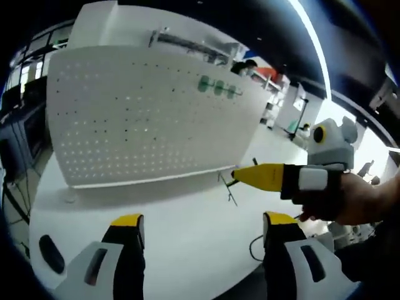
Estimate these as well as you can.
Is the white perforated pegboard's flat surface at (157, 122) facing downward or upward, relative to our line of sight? downward
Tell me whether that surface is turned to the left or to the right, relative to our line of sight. to the right
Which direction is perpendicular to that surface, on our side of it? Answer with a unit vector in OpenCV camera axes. (0.49, 0.54, -0.69)
